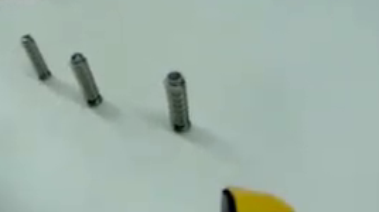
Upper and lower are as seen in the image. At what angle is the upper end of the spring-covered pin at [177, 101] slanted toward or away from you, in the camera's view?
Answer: 48 deg toward.
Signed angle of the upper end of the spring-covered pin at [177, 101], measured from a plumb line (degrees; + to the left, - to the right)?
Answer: 1
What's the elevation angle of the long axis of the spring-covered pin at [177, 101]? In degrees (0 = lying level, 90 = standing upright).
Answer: 89 deg.
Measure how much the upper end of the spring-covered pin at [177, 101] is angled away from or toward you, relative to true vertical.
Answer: 0 deg.
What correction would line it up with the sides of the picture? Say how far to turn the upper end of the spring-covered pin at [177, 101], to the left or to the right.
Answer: Turn it 9 deg right.
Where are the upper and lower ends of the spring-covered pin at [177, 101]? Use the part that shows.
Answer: [172, 71] and [182, 132]
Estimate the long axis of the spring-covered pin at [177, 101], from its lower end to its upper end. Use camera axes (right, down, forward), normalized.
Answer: [-0.08, -0.66, -0.74]
